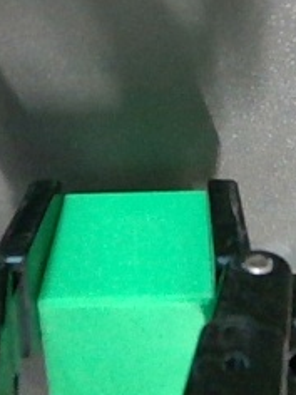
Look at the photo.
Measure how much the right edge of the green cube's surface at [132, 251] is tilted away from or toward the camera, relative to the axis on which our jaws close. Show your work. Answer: Normal (right, down, forward): x=-0.06, y=-0.76, z=-0.64
Line between the fingertips: x=1.00, y=-0.01, z=-0.05
Result: toward the camera by 1 deg
